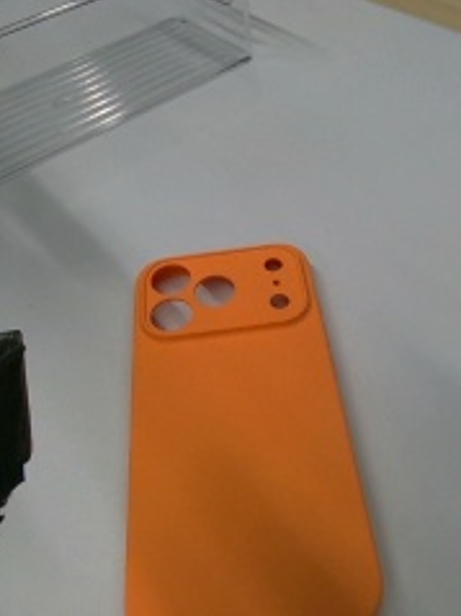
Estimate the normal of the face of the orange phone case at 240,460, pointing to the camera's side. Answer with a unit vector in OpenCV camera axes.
x=-0.11, y=-0.61, z=-0.79
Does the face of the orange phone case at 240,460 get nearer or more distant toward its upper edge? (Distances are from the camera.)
more distant
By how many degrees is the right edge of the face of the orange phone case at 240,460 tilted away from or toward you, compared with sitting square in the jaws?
toward by 6°
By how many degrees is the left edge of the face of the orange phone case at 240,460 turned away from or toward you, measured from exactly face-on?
away by 6°
